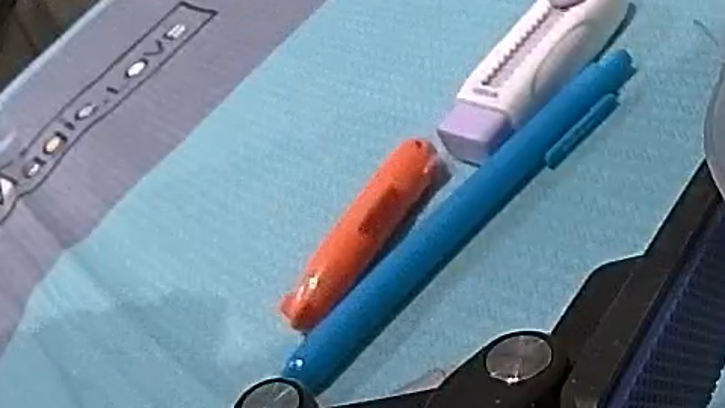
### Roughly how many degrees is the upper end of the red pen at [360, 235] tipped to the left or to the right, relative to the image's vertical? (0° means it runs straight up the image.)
38° right.

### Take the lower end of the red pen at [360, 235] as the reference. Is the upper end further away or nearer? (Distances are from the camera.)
Further away.

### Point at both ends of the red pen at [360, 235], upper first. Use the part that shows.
[432, 145] and [291, 326]

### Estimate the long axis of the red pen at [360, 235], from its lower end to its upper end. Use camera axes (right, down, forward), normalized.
x=0.64, y=-0.71, z=0.28

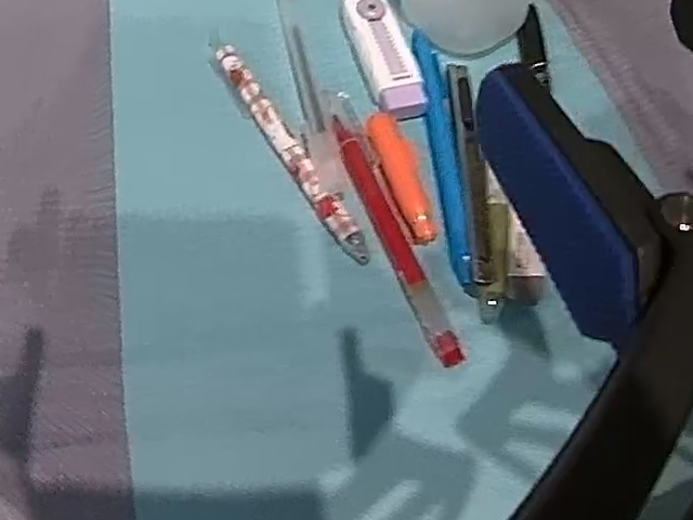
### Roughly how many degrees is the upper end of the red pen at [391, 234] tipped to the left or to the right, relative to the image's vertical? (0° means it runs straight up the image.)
25° left.

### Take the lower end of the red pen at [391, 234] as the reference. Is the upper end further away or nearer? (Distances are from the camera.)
Further away.

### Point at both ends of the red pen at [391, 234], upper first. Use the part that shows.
[327, 100] and [453, 366]

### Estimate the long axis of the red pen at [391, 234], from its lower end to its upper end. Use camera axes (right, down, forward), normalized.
x=-0.37, y=-0.87, z=0.32

